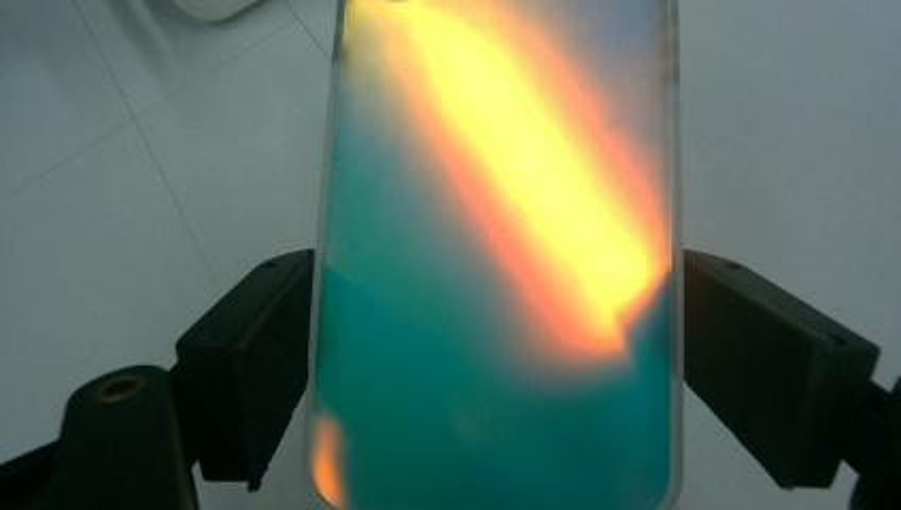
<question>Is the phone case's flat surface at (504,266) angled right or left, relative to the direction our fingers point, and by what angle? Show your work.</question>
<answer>Normal (right, down, forward): (0.01, -0.12, -0.99)
Fingers: (-0.01, -0.31, 0.95)
Result: 0°</answer>
